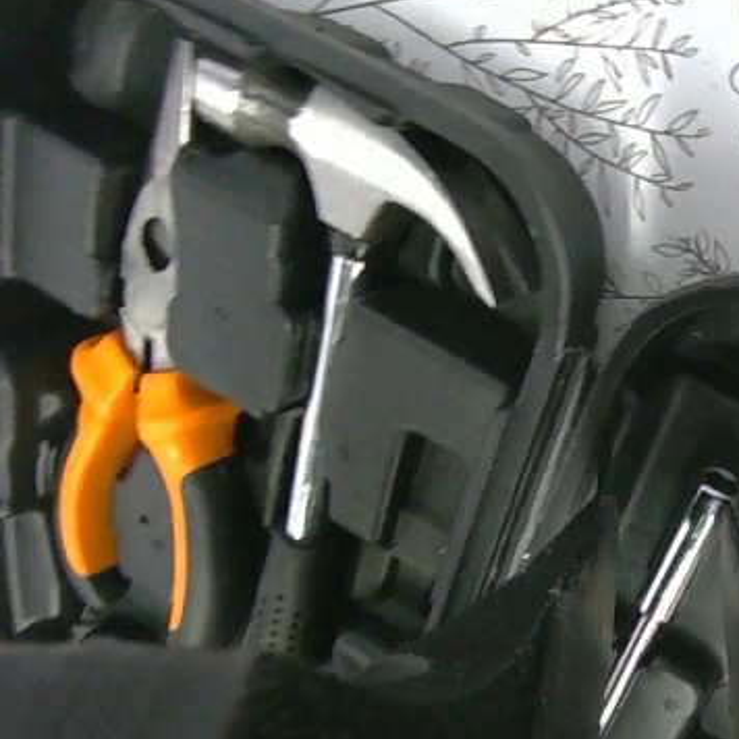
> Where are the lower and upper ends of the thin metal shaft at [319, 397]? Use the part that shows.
[297, 542] and [341, 254]
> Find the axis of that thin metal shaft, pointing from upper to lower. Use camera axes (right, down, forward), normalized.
(-0.16, 0.86, 0.48)
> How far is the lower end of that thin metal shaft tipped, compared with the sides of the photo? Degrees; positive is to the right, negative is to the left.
-9
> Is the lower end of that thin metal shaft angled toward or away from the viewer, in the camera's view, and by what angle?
Away by 32 degrees
